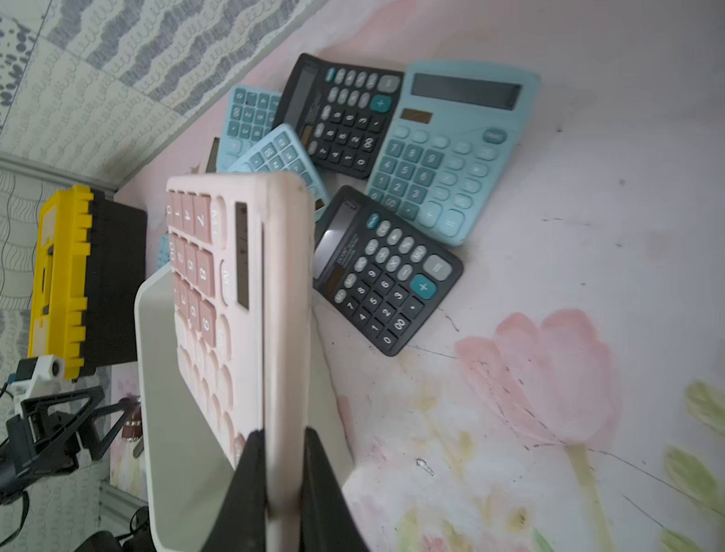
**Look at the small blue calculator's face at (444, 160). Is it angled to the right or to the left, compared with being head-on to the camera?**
Left.

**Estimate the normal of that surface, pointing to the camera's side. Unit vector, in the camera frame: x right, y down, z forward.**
[-0.51, 0.04, -0.86]

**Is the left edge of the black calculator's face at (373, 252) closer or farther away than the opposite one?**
Farther away.

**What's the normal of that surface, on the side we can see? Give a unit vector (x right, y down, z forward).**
[-0.41, 0.05, -0.91]

